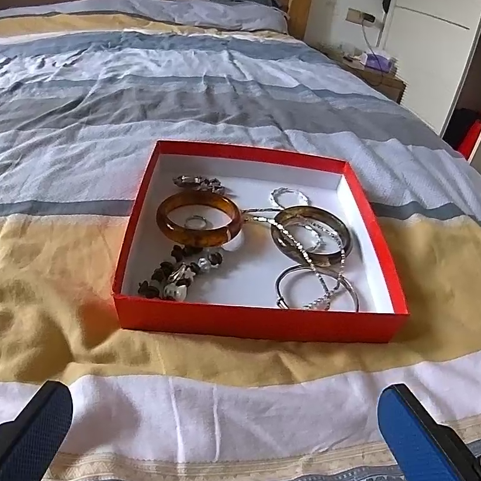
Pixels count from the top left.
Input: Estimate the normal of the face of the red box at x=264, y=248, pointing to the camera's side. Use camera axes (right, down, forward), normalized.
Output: [0.16, -0.72, -0.67]
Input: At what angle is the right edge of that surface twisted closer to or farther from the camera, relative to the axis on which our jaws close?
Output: farther by 7°
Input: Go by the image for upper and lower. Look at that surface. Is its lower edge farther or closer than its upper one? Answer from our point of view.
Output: closer
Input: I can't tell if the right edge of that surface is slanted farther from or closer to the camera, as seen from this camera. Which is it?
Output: farther
